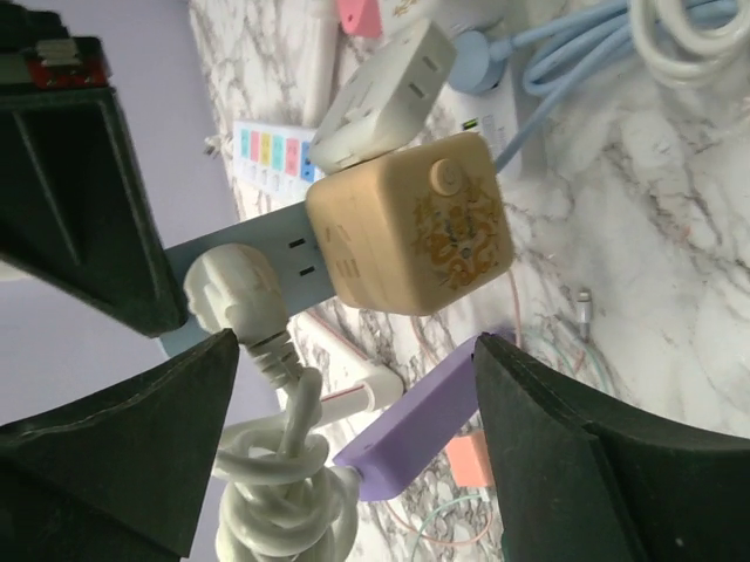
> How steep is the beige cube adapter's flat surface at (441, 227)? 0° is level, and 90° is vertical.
83 degrees
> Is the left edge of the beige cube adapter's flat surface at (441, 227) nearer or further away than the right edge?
nearer
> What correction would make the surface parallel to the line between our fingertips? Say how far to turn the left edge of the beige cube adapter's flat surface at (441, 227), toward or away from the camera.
turn it 31 degrees away from the camera
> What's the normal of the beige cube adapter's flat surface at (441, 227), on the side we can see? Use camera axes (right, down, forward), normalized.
(0.51, 0.05, -0.86)
